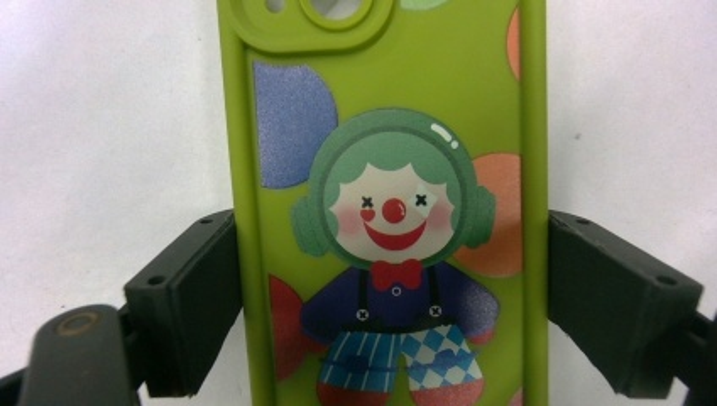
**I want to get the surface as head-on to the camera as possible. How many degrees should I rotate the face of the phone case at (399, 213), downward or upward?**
turn it upward by 8°

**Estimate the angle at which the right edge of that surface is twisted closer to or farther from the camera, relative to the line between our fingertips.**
closer to the camera by 1°

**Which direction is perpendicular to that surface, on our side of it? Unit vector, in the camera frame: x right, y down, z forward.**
[-0.02, 0.10, -0.99]

